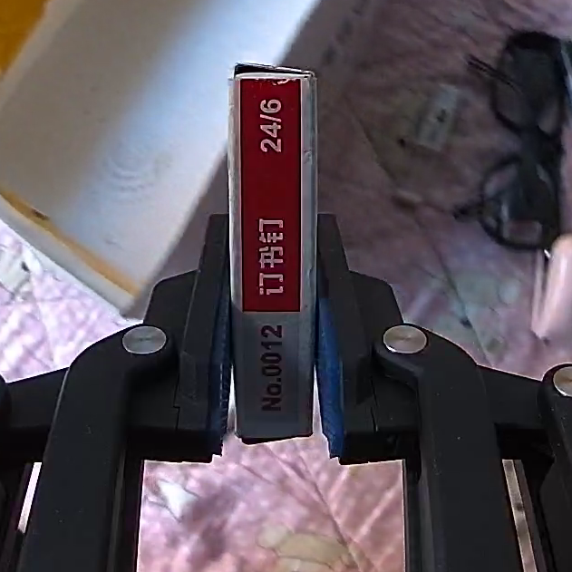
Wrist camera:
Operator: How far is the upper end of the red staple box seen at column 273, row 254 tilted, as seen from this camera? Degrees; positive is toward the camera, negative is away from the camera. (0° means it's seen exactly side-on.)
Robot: 19
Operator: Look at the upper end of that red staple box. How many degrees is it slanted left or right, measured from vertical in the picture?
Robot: 0°
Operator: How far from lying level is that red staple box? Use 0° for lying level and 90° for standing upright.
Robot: 26°
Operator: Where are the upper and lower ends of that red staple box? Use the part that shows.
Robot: column 274, row 63 and column 271, row 443
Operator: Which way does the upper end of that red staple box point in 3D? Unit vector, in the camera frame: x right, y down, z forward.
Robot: (0.01, -0.94, -0.34)
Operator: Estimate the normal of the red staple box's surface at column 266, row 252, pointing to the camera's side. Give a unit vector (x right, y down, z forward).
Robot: (0.11, 0.34, -0.93)
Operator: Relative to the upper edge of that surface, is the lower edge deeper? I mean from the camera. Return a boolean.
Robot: true
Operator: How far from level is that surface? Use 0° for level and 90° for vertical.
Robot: 29°
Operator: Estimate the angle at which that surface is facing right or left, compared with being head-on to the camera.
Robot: 5° right
